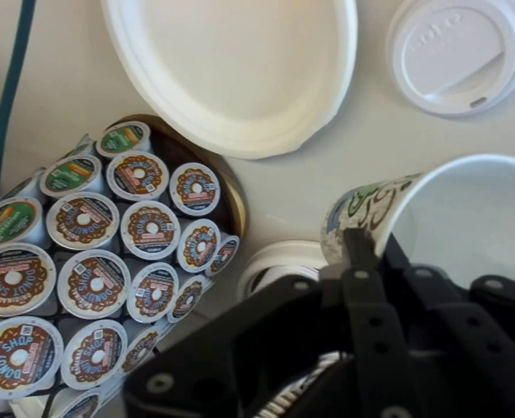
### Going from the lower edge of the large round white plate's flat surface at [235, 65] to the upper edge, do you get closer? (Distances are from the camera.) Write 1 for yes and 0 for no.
1

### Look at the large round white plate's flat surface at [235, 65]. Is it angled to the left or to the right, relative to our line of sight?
to the left

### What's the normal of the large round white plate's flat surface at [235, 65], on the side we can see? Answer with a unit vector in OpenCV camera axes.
(-0.47, 0.56, -0.68)

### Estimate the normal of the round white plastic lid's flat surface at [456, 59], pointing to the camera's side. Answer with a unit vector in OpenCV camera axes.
(-0.45, 0.61, -0.66)

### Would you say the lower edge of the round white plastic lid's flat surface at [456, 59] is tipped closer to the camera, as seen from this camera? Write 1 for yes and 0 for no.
0

